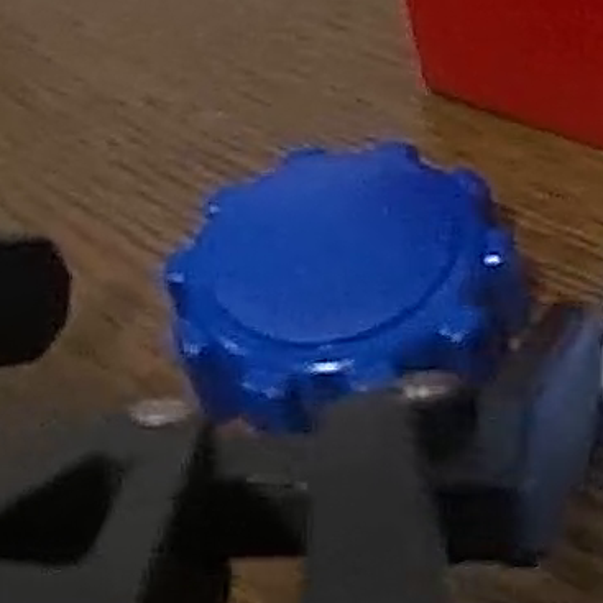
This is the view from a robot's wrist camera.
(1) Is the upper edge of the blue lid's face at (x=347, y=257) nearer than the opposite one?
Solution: no
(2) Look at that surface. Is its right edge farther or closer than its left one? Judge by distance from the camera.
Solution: closer
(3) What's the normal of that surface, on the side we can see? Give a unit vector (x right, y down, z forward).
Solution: x=-0.23, y=-0.68, z=-0.69
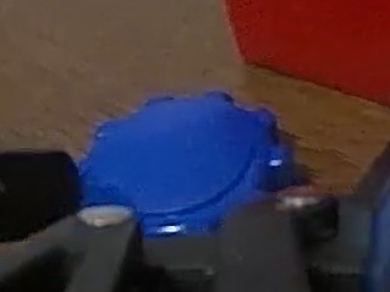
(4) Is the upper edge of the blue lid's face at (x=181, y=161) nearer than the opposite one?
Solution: no
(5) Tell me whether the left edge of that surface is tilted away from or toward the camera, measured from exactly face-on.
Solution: away from the camera
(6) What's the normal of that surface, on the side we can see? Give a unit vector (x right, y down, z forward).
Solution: x=-0.23, y=-0.75, z=-0.61
